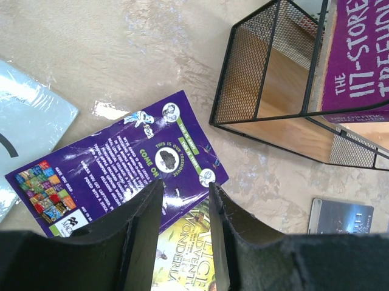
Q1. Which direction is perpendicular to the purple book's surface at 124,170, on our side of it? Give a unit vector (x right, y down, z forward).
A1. x=0.49, y=-0.11, z=-0.87

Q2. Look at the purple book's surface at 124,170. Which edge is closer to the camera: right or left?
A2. the left edge

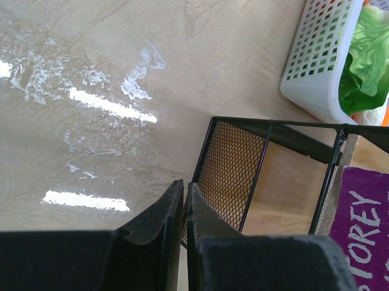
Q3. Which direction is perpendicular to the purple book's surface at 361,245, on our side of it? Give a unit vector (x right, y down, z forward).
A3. x=-0.79, y=-0.18, z=-0.59

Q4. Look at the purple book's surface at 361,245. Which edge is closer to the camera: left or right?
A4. the right edge

